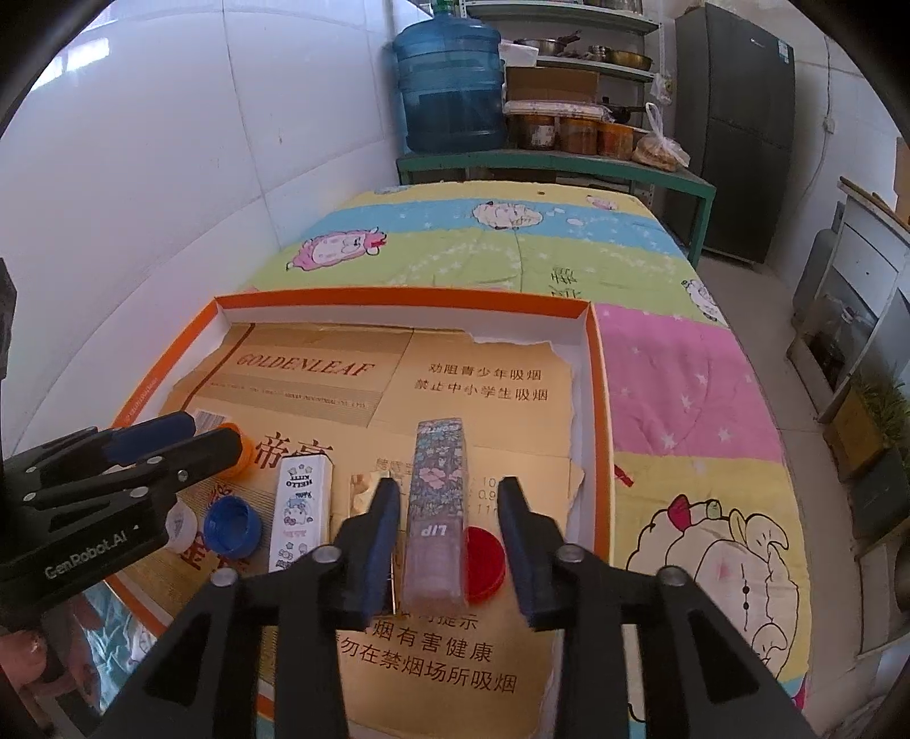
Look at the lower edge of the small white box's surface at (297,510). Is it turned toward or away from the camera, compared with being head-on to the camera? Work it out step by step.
Normal (right, down, forward): [-0.07, -0.69, -0.72]
Result: Toward
